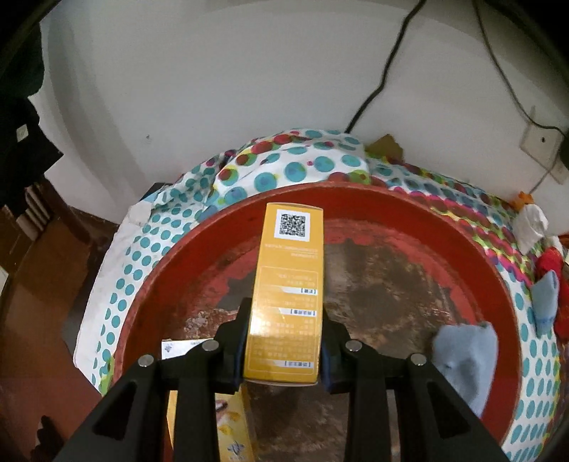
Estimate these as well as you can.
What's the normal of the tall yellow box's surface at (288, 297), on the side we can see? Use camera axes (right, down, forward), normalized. [0.01, -0.52, -0.85]
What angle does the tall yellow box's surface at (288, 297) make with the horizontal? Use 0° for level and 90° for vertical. 8°.
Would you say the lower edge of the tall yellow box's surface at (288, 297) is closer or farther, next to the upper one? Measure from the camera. Closer.
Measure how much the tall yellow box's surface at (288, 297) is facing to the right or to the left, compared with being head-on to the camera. 1° right.
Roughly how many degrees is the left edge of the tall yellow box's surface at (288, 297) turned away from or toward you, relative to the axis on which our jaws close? 1° away.
